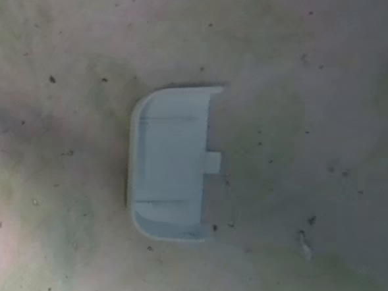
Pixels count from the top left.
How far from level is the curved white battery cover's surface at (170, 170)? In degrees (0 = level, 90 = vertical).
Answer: 1°
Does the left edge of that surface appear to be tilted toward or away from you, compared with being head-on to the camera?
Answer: toward
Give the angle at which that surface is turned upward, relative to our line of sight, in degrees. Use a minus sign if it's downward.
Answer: -11
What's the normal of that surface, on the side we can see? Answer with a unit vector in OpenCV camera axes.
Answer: x=0.51, y=0.12, z=-0.85
